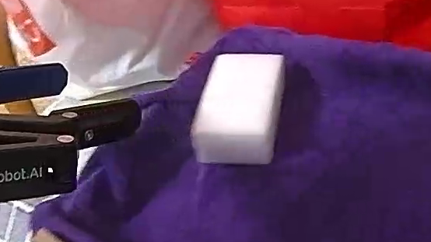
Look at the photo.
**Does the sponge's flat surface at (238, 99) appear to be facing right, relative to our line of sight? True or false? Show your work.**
Normal (right, down, forward): x=-0.20, y=-0.69, z=-0.69
Result: False

